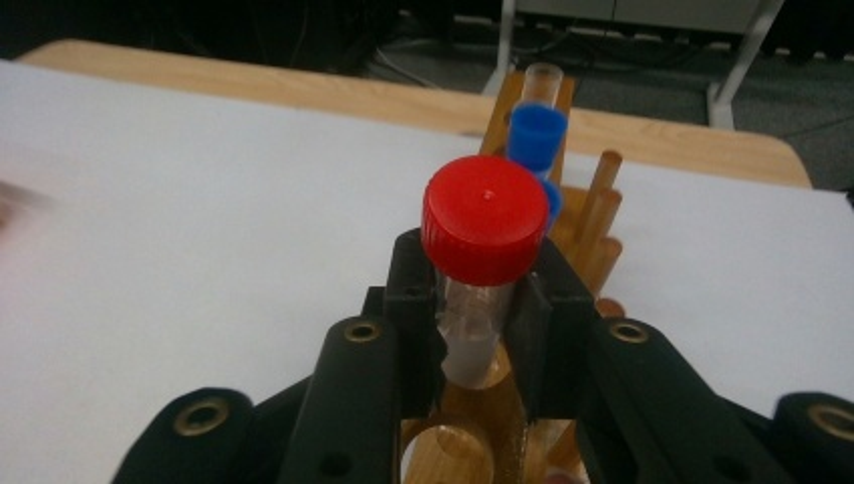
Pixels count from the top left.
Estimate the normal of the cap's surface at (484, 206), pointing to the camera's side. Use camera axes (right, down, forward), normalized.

(0.04, -0.51, -0.86)

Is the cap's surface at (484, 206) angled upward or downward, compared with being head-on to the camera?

up

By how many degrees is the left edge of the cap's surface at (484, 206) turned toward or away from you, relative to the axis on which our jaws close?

toward by 2 degrees

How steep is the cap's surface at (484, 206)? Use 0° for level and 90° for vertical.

12 degrees

